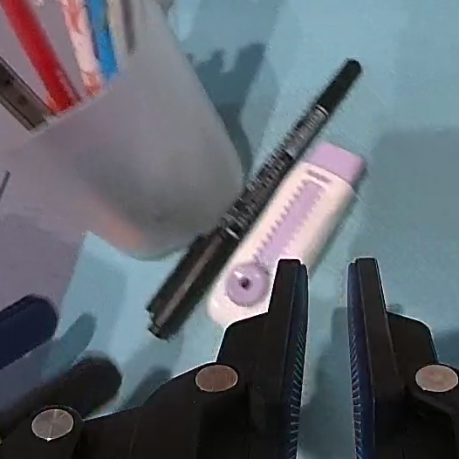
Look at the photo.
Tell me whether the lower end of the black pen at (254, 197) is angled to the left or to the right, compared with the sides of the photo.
to the left
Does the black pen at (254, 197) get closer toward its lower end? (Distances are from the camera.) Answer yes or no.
yes
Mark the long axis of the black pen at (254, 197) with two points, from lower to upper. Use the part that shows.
(152, 333) and (357, 61)
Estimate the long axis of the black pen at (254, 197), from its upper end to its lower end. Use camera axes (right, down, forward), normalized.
[-0.60, 0.79, -0.14]
